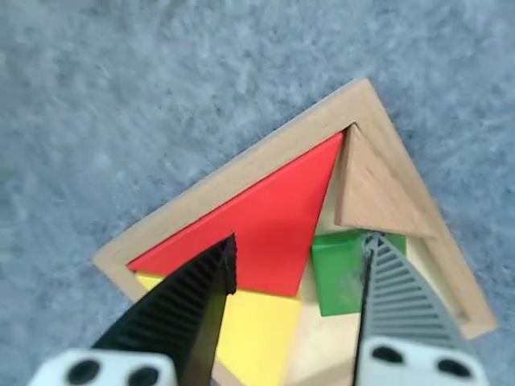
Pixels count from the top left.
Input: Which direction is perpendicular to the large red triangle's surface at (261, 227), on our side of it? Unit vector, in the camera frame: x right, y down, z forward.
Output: [-0.03, 0.42, -0.91]
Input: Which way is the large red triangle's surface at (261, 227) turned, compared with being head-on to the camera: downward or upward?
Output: down
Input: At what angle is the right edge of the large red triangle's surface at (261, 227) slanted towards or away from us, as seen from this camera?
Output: towards by 2°
